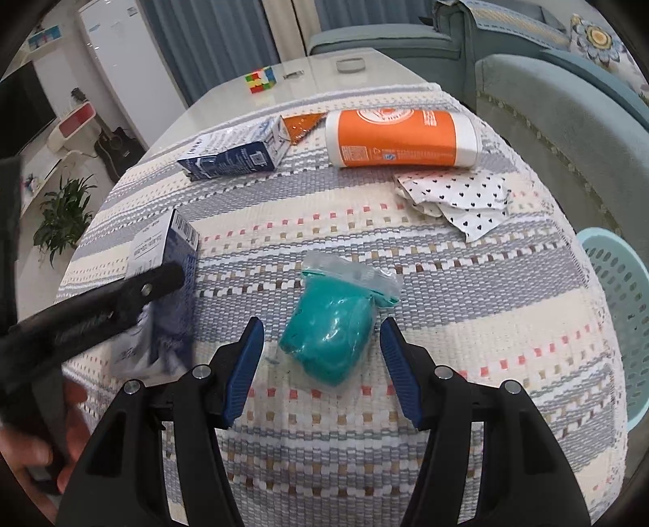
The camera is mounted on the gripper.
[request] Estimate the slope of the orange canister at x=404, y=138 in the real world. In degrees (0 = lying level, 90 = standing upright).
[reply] 4°
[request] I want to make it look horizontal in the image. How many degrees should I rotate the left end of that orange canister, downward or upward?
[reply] 0°
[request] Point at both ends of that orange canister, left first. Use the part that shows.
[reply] x=326, y=142 and x=481, y=142
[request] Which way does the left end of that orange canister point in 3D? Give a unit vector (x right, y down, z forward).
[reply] (-0.91, -0.10, 0.40)
